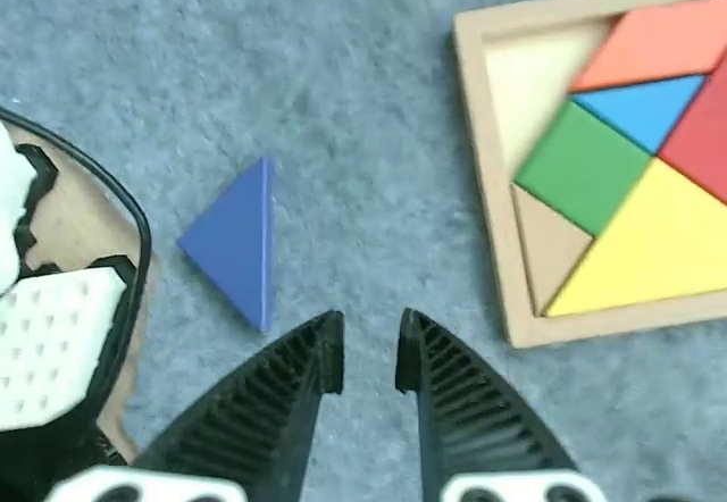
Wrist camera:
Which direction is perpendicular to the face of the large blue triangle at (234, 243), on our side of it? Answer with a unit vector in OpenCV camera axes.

x=-0.09, y=0.03, z=-1.00

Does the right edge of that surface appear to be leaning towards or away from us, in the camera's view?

towards us

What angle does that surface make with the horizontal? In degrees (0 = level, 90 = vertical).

1 degree

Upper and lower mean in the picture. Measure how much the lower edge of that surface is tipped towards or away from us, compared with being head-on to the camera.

away from us by 1 degree

